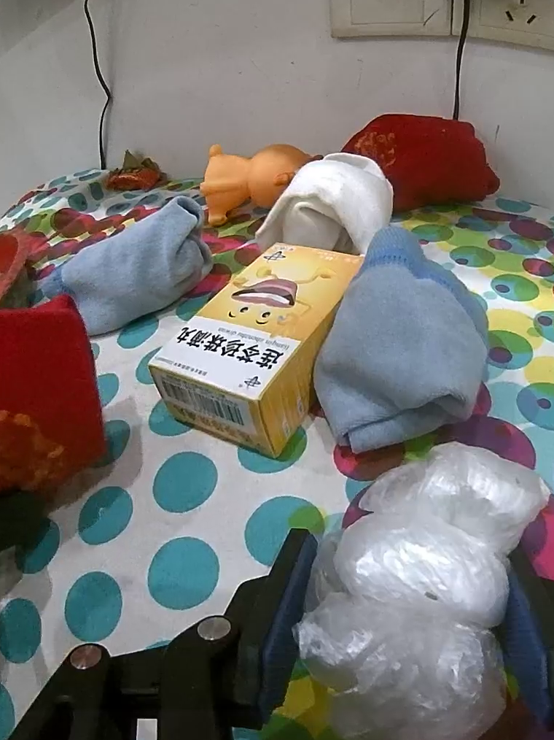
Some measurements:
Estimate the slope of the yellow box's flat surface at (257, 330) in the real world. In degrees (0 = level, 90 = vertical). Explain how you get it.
Normal (right, down, forward): [-0.19, -0.71, -0.68]
Up: [-0.20, -0.71, -0.67]
Result: 1 deg

